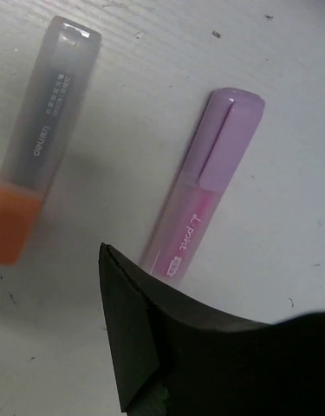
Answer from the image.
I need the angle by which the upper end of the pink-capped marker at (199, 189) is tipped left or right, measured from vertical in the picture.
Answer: 25 degrees right
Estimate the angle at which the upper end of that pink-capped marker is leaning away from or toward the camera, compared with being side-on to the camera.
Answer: 20 degrees toward
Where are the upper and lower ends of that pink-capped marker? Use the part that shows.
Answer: (245, 91) and (157, 277)
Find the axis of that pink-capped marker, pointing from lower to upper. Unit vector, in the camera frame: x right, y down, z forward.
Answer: (0.34, -0.85, -0.40)
